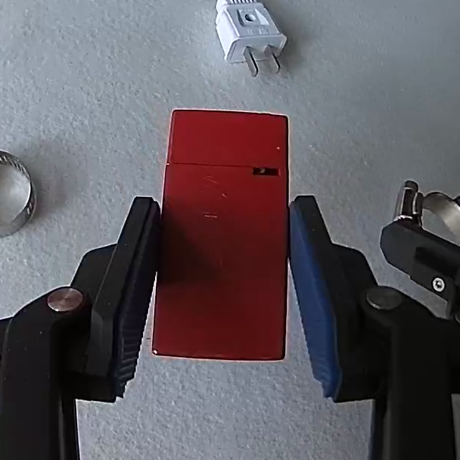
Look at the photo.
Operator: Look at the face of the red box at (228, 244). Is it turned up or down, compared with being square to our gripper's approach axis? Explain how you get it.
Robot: Normal (right, down, forward): x=0.04, y=-0.15, z=-0.99
Fingers: x=-0.03, y=-0.53, z=0.85
Result: up
